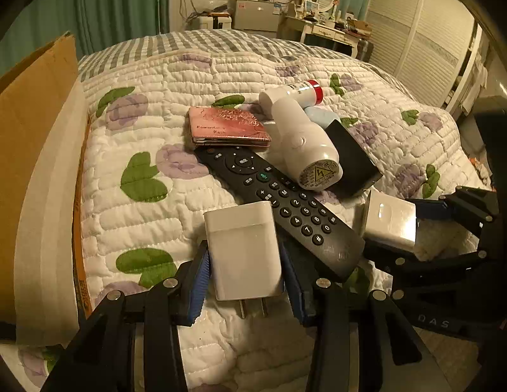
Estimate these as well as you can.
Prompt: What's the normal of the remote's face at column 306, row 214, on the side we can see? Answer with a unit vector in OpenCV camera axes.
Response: x=0.11, y=-0.58, z=-0.81

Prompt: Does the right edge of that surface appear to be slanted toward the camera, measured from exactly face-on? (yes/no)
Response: No

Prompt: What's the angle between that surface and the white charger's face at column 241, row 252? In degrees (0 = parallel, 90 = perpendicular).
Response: 27 degrees

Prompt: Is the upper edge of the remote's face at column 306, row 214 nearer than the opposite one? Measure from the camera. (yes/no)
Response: No

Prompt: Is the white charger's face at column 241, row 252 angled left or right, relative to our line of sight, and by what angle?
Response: 12 degrees left

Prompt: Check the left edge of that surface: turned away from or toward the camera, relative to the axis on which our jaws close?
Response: Away

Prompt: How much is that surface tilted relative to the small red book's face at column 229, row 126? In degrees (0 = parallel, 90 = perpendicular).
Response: 39 degrees

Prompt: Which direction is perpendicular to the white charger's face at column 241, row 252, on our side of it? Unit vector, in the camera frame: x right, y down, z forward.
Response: x=-0.15, y=-0.22, z=-0.96

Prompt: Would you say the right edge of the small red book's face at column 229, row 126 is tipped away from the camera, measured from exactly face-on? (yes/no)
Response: Yes

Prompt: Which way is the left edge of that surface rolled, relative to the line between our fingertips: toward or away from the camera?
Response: Toward

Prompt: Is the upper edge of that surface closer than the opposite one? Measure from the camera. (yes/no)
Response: No

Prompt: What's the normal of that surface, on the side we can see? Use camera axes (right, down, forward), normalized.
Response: x=0.27, y=-0.67, z=-0.69

